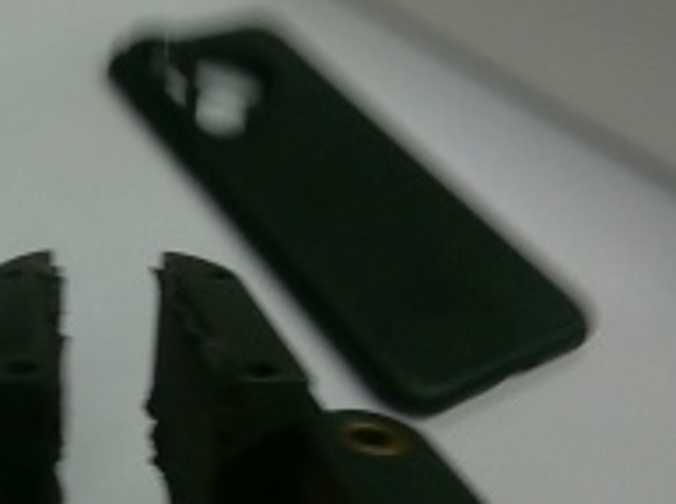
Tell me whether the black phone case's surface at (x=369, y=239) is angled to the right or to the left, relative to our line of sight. right
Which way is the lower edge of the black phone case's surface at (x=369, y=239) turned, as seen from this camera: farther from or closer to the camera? closer
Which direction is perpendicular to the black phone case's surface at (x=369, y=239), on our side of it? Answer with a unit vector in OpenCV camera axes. x=0.38, y=-0.65, z=-0.65
